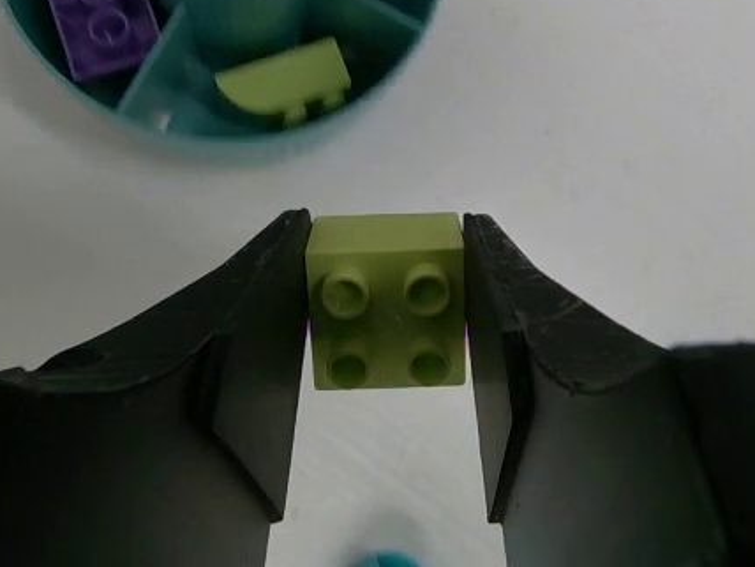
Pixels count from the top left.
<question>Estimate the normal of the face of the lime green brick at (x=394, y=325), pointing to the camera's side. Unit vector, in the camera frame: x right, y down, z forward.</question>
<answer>(-0.02, 0.44, -0.90)</answer>
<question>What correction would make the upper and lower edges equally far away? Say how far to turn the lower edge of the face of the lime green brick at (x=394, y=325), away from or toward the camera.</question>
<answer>turn it toward the camera by 30°</answer>
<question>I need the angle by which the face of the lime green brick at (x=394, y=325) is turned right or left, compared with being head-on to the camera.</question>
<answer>0°</answer>
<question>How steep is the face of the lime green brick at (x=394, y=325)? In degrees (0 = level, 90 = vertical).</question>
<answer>28°</answer>
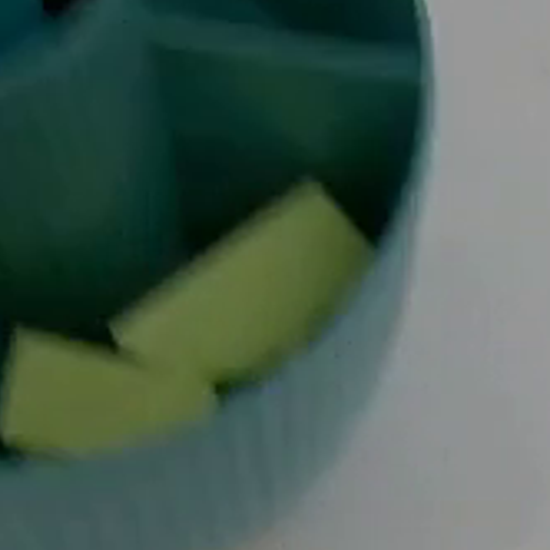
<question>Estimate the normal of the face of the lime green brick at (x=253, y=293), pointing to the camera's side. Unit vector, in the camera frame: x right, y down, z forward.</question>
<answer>(0.03, -0.40, -0.91)</answer>
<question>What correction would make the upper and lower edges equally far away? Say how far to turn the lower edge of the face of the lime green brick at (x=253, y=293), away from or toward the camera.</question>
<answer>turn it away from the camera by 23°</answer>
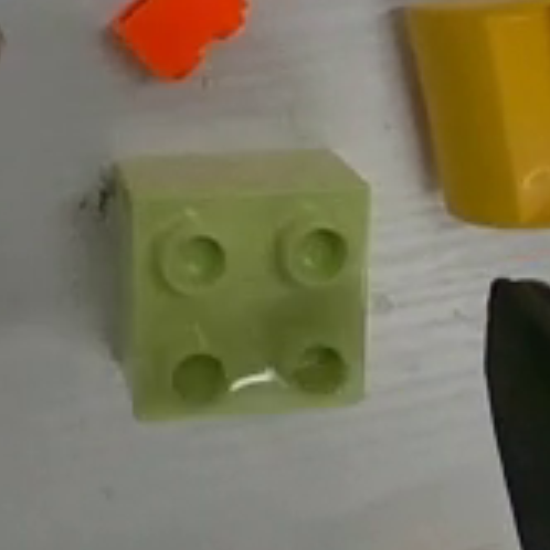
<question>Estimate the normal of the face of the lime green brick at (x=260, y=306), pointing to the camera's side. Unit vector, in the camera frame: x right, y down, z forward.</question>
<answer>(0.17, 0.28, -0.94)</answer>
